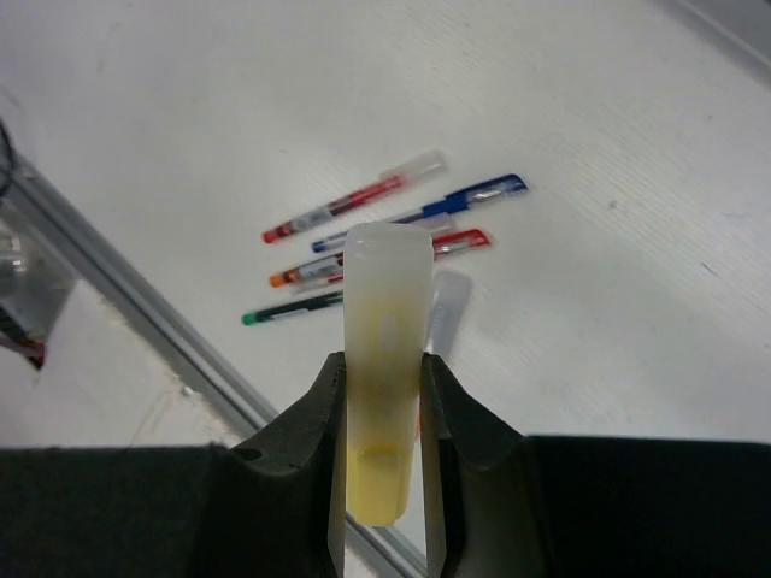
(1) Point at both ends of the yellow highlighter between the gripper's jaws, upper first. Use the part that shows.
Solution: (385, 222) and (378, 525)
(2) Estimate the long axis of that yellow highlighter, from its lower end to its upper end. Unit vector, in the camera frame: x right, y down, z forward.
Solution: [0.02, -0.94, -0.34]
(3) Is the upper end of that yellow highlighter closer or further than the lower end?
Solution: Closer.
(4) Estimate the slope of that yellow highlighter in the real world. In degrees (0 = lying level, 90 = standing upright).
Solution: 11 degrees.
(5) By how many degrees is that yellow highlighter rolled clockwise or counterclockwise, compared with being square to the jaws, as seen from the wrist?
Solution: Clockwise by 2 degrees.
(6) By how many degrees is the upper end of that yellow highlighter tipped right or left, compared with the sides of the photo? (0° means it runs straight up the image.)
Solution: Right by 1 degree.
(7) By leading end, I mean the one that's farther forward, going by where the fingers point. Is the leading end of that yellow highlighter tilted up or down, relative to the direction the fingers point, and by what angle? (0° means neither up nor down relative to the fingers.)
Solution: Up by 62 degrees.
